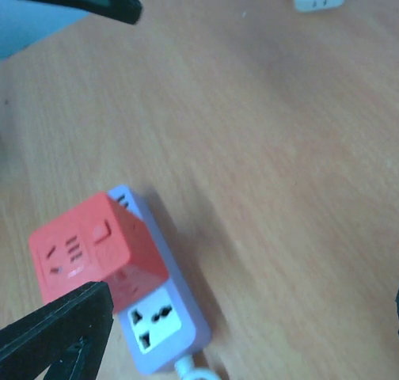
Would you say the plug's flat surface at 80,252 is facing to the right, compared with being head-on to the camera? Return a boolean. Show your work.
Normal (right, down, forward): (-0.31, -0.44, -0.84)
Result: False
